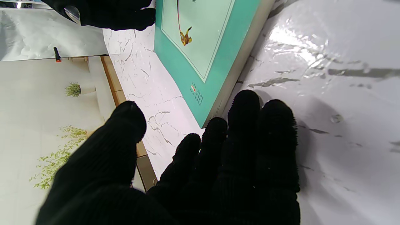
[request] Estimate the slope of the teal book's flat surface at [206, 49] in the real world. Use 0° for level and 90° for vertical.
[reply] 2 degrees.
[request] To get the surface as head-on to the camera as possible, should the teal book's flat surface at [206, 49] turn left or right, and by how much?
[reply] Turn it 55 degrees right.
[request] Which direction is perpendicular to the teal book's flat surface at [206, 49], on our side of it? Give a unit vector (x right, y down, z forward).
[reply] [-0.84, 0.18, -0.52]
